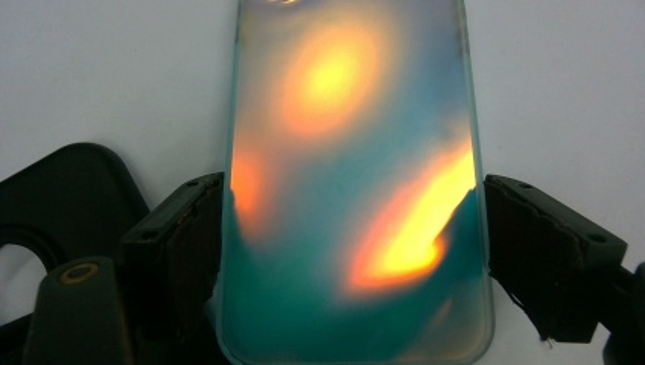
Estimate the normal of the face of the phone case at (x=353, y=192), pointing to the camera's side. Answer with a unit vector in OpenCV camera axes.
(-0.04, -0.21, -0.98)
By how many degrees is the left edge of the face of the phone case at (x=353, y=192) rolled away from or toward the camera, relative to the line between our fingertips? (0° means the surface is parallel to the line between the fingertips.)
2 degrees away.
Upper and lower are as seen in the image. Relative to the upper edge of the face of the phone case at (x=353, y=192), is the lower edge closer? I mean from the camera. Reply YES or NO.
YES
